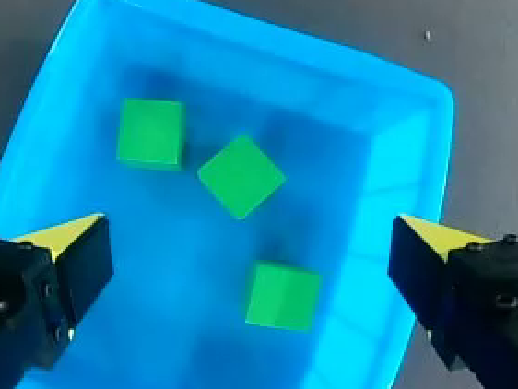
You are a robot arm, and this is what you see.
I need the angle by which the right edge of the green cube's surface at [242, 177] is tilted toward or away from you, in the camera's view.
5 degrees away.
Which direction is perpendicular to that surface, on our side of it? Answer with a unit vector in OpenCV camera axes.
[0.12, -0.07, -0.99]
